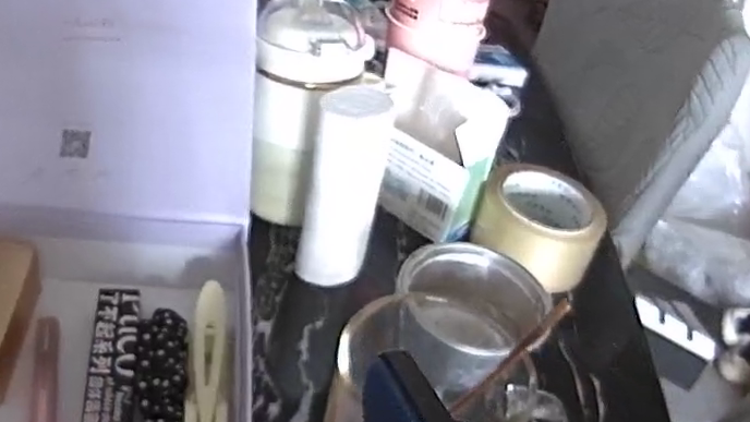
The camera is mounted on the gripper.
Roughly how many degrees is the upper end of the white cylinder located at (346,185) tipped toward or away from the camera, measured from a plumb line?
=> 2° away.
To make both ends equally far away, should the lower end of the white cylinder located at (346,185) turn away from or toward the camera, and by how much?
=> Turn it 32° toward the camera.
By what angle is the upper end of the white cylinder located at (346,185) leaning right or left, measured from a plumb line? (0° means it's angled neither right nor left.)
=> 1° left.
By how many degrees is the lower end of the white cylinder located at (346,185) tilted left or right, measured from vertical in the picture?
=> 11° left.
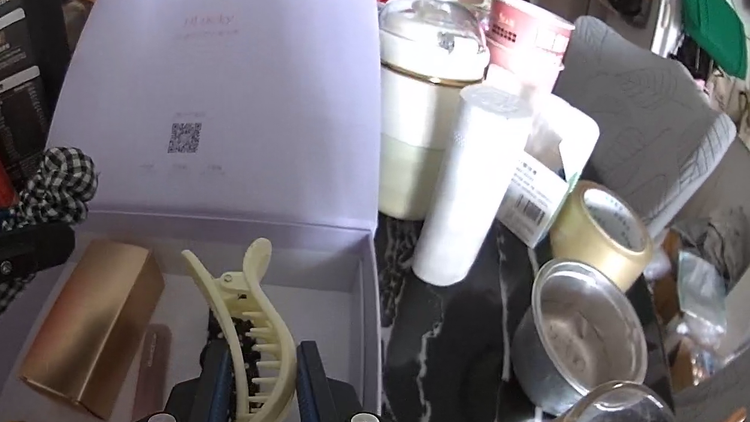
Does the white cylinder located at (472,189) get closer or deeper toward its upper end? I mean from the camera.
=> Closer.
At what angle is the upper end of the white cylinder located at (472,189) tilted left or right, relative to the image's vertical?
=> 20° right.
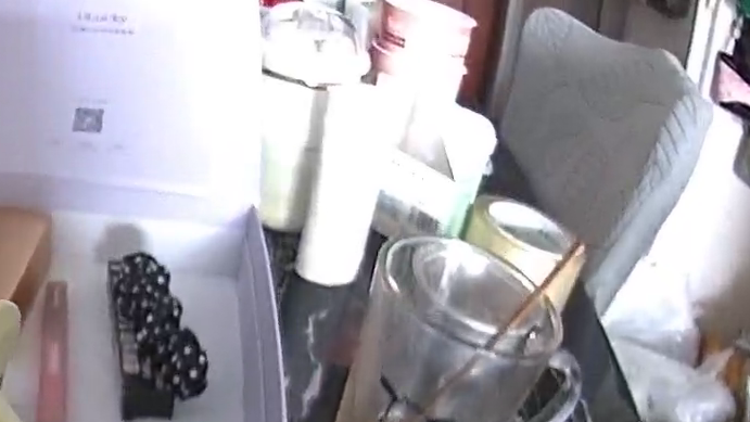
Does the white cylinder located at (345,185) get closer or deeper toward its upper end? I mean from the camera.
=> Closer.
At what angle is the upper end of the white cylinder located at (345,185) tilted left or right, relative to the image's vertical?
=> 11° right.
